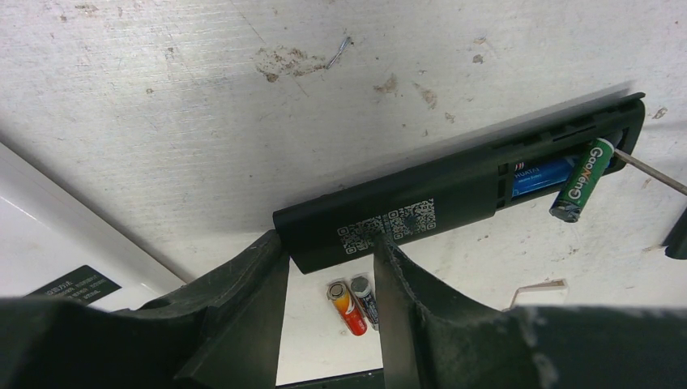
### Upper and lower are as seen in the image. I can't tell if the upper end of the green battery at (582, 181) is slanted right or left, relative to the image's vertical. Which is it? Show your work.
Ends: upper (606, 139); lower (561, 219)
Result: right

